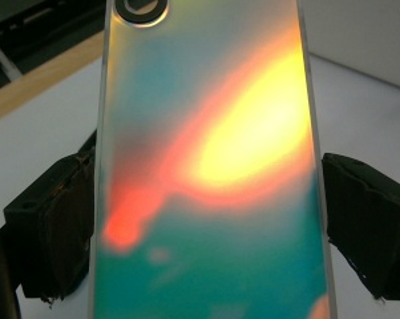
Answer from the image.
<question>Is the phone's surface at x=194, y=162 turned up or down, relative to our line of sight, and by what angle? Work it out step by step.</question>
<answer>Normal (right, down, forward): (0.06, -0.21, -0.98)
Result: Up by 12 deg</answer>
